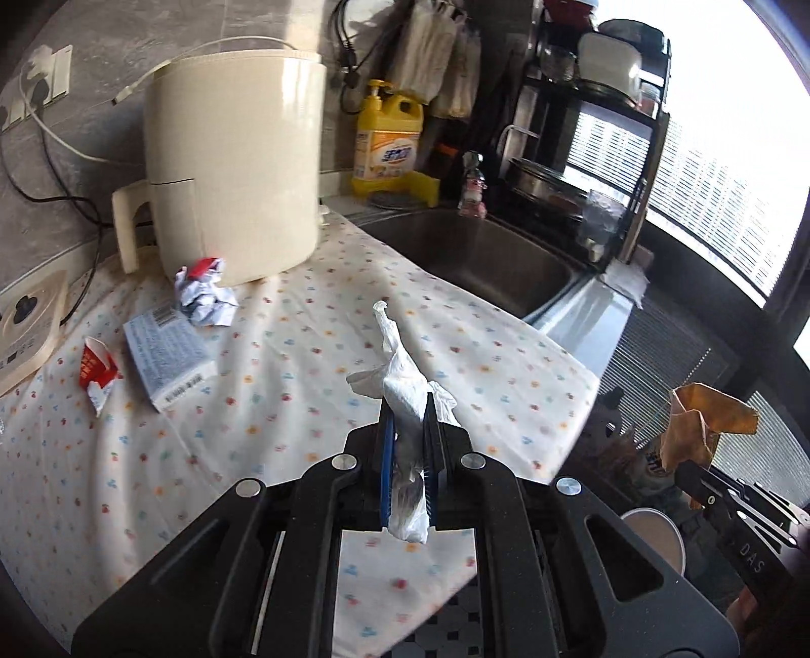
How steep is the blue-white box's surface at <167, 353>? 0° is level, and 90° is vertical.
5°
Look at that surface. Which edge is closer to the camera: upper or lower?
Lower
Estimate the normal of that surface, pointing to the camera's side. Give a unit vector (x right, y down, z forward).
x=0.17, y=-0.69, z=-0.70
